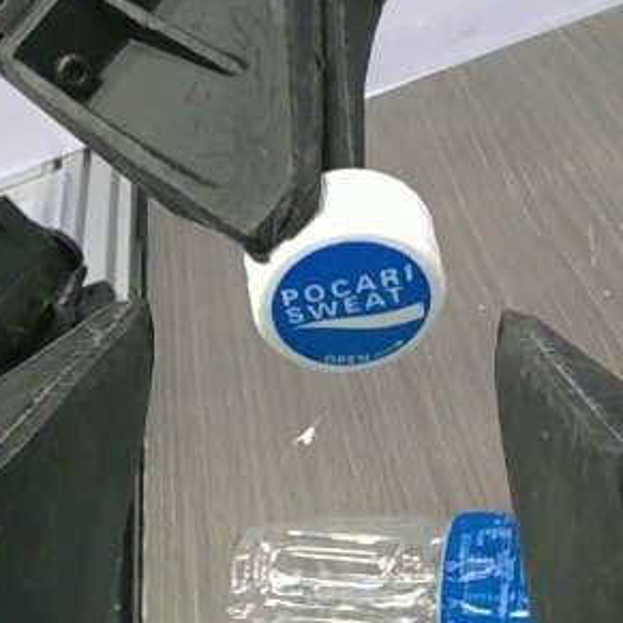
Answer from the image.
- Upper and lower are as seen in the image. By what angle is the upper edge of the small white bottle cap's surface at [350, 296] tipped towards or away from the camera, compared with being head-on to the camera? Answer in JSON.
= {"direction": "towards", "degrees": 41}
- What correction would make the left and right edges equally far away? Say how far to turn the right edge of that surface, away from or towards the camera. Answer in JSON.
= {"turn": "towards", "degrees": 7}
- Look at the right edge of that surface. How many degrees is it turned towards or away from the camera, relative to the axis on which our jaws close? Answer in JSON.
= {"direction": "away", "degrees": 5}
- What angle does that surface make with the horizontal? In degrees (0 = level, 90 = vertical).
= 88 deg
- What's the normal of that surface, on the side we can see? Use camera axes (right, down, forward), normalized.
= (0.05, 0.67, -0.74)
